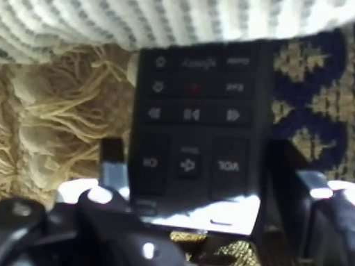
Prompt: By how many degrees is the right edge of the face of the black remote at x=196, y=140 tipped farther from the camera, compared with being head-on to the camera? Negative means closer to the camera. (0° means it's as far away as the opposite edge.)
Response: -4

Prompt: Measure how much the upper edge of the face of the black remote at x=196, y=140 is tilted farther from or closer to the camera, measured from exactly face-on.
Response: farther from the camera by 10°

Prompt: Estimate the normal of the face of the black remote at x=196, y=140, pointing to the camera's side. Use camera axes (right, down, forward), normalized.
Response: x=-0.10, y=-0.18, z=-0.98

